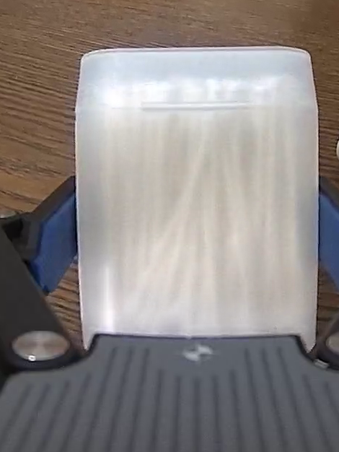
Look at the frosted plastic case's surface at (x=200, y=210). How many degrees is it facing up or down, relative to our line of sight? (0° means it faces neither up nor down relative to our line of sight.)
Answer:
4 deg down
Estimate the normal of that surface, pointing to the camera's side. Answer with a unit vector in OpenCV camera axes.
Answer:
[-0.01, 0.10, -1.00]
